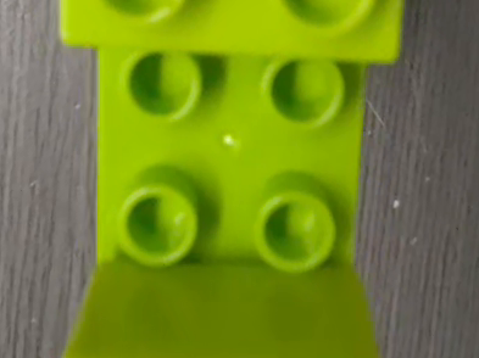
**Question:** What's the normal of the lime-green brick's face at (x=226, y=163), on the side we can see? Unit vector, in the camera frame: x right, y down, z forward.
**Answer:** x=0.01, y=0.40, z=-0.91

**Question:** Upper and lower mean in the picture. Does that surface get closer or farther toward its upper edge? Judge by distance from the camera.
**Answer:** Closer.

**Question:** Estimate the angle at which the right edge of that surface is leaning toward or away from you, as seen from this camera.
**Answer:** 0 degrees.

